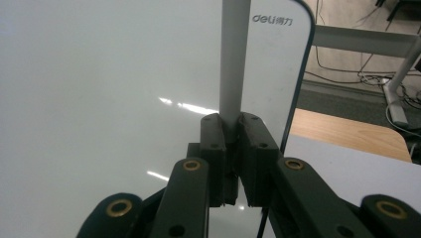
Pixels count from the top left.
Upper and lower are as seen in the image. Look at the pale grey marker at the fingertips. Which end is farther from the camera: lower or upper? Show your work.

Ends: lower (228, 142); upper (236, 0)
Axis, upper to lower (right, down, forward): x=-0.01, y=0.87, z=0.49
Result: Lower.

